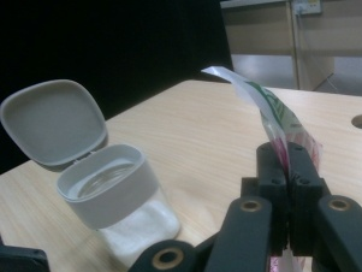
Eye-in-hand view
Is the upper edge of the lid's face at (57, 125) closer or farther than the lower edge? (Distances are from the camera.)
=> Closer
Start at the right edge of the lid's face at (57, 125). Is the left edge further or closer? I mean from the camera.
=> Closer
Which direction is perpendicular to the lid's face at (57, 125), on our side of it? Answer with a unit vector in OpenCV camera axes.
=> (0.60, 0.18, -0.78)
